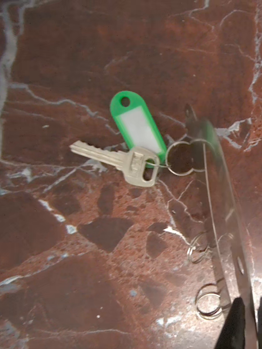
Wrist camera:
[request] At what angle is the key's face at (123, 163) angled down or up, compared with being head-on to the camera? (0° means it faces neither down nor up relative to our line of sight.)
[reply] Down by 5 degrees
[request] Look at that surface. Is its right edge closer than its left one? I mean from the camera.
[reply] Yes
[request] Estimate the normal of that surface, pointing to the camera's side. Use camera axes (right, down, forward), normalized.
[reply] (-0.30, 0.13, -0.95)
